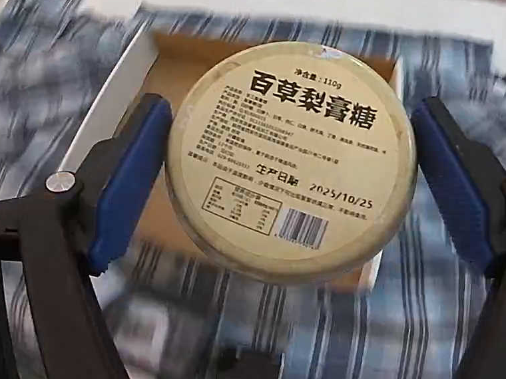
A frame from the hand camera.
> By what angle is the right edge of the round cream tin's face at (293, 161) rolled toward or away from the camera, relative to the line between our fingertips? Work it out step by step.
Normal (right, down, forward): x=-0.06, y=-0.17, z=-0.98
Line between the fingertips: x=1.00, y=0.02, z=-0.08
Result: away by 1 degree
